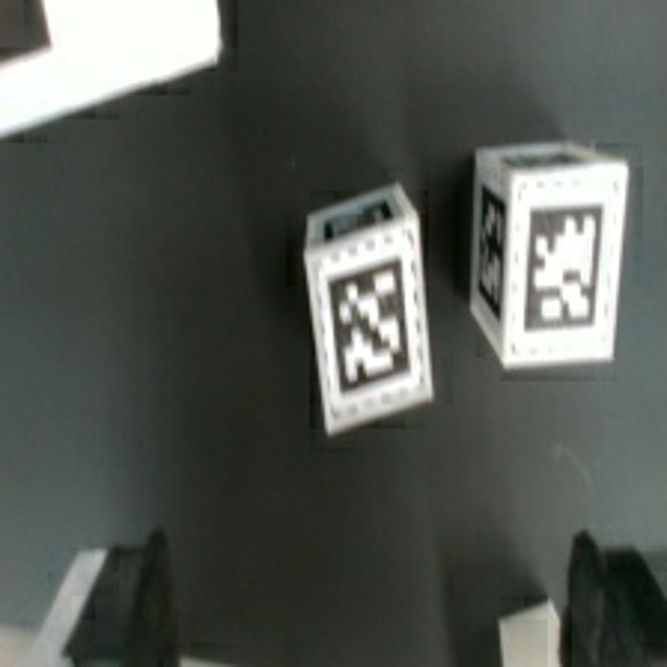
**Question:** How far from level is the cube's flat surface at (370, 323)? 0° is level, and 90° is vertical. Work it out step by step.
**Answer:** Normal (right, down, forward): [0.02, 0.30, -0.95]
Up: [0.02, 0.31, -0.95]
Result: 1 deg

